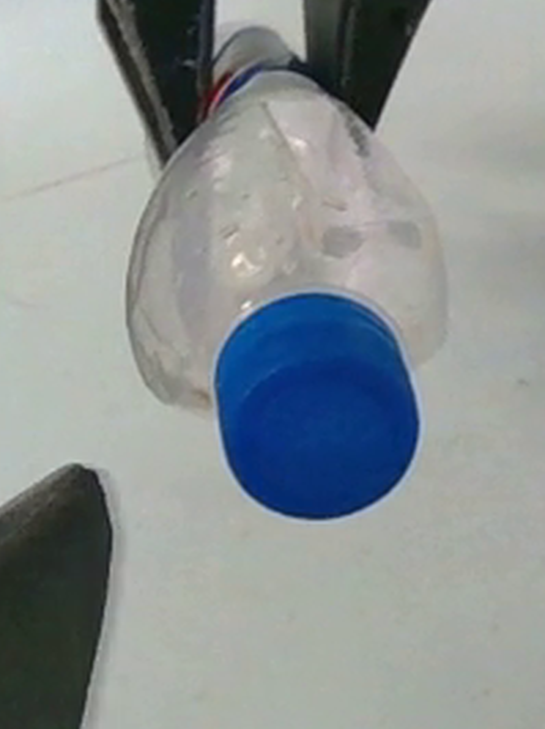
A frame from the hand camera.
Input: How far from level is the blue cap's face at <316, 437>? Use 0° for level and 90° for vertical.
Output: 41°
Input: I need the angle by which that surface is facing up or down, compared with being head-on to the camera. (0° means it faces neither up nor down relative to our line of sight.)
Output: 25° down
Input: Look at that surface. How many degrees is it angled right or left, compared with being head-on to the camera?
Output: 8° right
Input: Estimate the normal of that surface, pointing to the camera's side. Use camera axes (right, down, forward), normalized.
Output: x=0.08, y=0.36, z=-0.93
